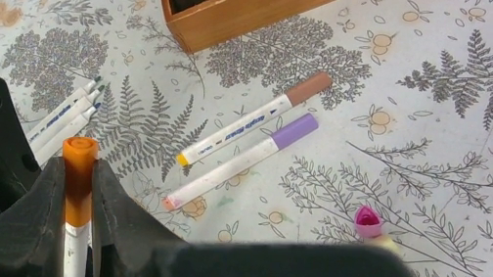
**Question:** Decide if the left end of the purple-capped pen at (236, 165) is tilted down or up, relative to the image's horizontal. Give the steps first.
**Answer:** Ends: left (164, 206); right (315, 120)
Result: Down

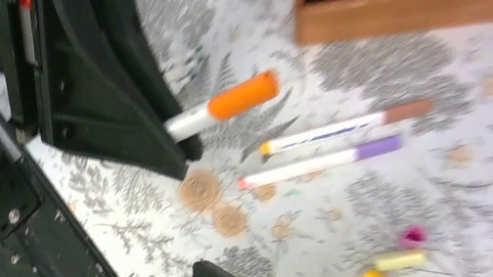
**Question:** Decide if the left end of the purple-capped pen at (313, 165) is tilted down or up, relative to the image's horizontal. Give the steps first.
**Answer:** Ends: left (238, 184); right (402, 141)
Result: Down

